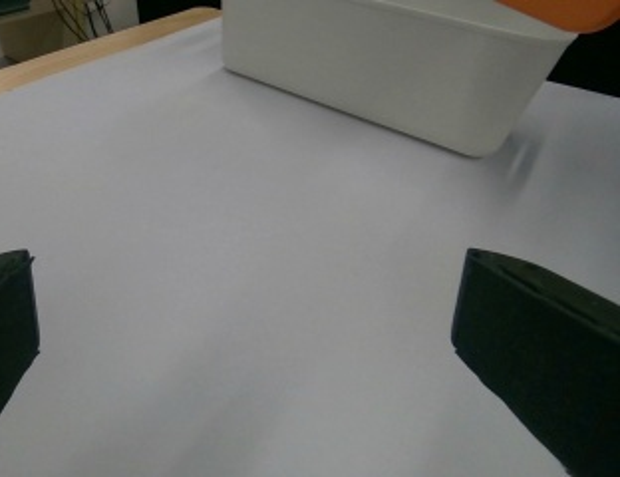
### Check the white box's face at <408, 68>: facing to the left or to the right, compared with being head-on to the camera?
left

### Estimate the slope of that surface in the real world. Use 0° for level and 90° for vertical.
88°

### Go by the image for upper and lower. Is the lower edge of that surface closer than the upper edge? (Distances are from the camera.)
no

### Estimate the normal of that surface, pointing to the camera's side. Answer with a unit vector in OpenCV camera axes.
[-0.48, 0.55, -0.68]

